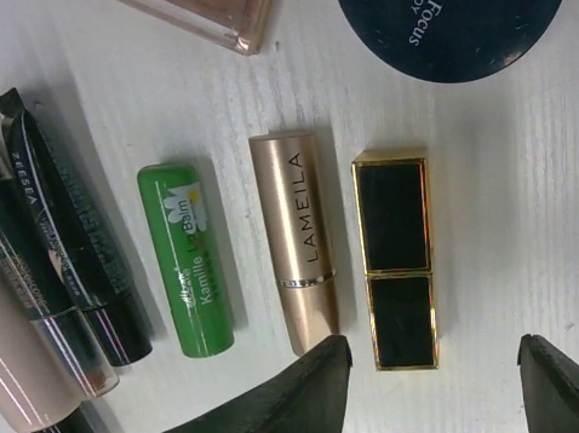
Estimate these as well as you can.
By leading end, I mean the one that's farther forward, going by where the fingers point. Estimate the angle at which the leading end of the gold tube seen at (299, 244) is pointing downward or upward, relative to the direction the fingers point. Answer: 62° up
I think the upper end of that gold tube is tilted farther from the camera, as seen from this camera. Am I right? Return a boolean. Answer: false
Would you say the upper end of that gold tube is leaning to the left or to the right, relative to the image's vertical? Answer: left
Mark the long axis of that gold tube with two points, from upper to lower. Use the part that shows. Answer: (278, 132) and (320, 351)
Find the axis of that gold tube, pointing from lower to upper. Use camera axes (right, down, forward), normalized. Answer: [-0.16, -0.96, -0.24]
